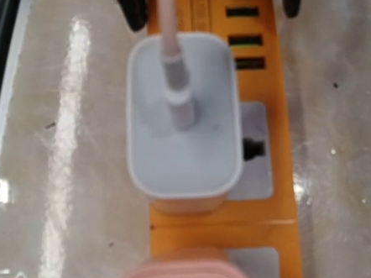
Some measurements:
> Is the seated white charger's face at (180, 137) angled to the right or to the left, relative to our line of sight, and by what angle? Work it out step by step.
Normal (right, down, forward): [-0.02, -0.26, -0.96]
Result: to the left by 2°
